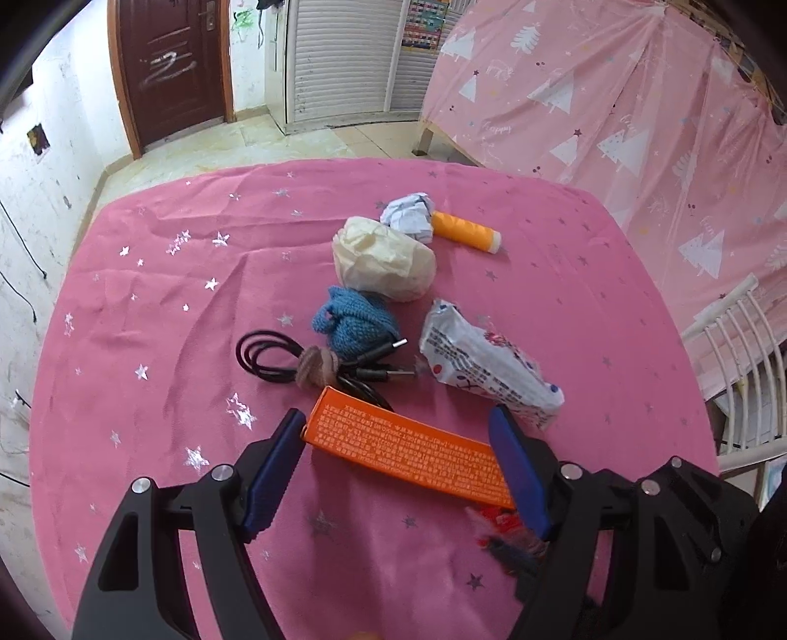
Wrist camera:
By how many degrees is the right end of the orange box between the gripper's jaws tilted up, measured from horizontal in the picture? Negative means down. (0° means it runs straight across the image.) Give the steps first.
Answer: Ends: right (521, 488); left (311, 410)
Result: -20
